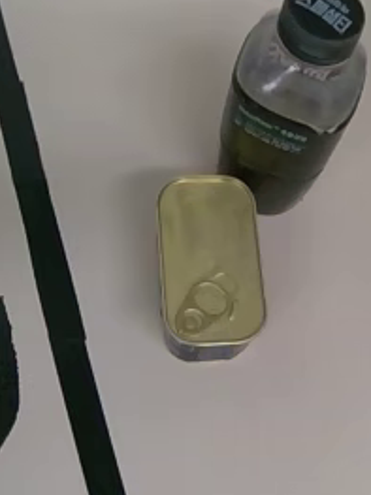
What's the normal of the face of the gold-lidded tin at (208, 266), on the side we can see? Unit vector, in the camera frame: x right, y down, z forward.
[0.06, -0.36, -0.93]
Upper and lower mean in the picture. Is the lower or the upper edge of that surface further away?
The upper edge
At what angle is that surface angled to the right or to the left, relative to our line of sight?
To the right by 5°
